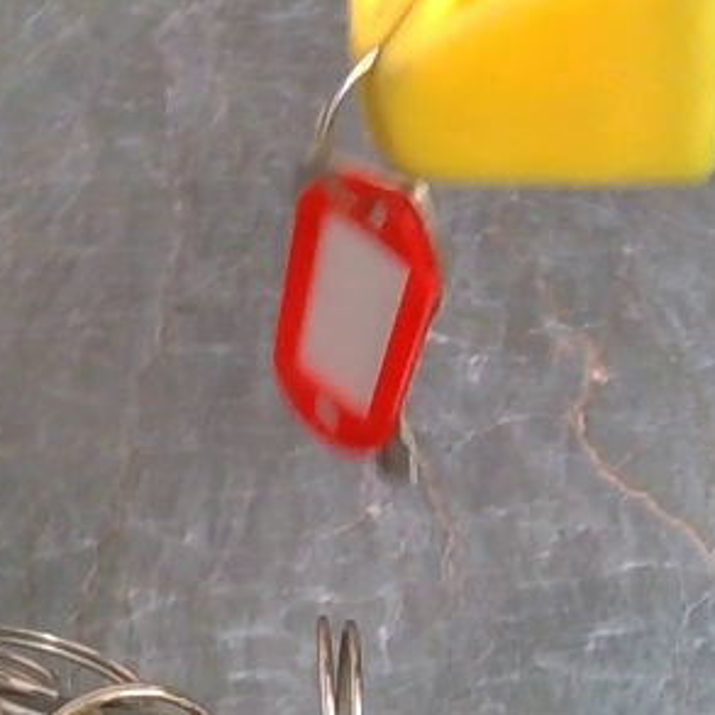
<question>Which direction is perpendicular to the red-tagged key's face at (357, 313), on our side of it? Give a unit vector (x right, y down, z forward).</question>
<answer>[-0.54, 0.45, -0.71]</answer>
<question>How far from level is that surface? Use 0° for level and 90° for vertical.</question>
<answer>79°</answer>
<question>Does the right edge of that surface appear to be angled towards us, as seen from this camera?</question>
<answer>Yes</answer>
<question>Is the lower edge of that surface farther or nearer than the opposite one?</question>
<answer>Farther</answer>
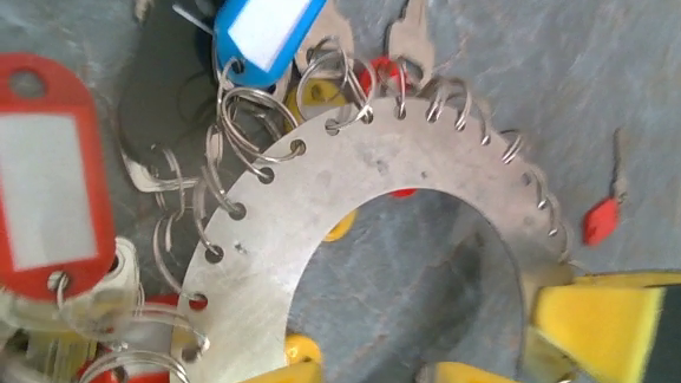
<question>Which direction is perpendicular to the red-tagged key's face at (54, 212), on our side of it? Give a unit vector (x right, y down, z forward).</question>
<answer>[0.62, -0.02, -0.78]</answer>
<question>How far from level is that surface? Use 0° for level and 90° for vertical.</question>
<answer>3°</answer>
